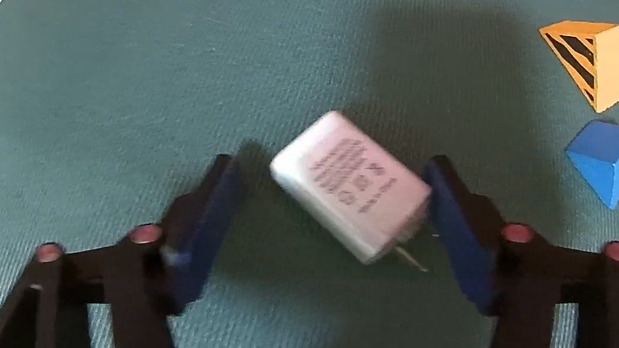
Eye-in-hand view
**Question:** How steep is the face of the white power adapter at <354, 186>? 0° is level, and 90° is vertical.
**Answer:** 9 degrees

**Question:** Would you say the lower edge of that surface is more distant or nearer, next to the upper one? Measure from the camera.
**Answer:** Nearer

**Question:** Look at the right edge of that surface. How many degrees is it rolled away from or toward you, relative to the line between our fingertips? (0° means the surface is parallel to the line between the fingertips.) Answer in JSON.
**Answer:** {"direction": "toward", "degrees": 3}

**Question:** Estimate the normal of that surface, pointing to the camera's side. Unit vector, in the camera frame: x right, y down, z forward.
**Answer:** [-0.10, -0.24, -0.97]

